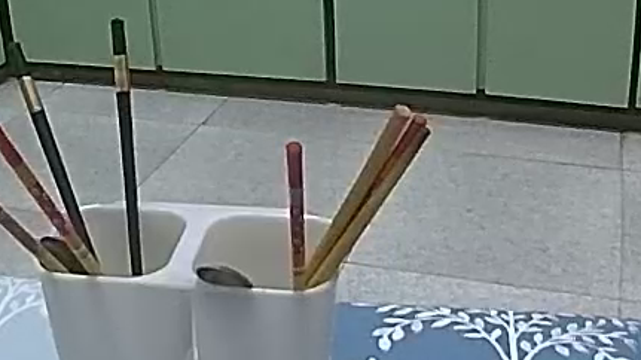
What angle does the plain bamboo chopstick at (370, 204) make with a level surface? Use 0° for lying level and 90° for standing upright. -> 61 degrees
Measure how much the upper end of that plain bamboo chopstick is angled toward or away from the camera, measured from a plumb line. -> Toward by 13 degrees
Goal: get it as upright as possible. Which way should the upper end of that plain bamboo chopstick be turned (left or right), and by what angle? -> Turn it left by 26 degrees
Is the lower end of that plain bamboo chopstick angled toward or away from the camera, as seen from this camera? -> Away
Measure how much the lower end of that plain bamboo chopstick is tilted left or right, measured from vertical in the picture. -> Left by 34 degrees
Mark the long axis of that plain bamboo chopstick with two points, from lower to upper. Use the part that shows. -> (312, 288) and (426, 119)
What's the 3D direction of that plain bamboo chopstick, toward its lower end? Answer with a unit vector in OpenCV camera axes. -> (-0.41, 0.67, 0.62)
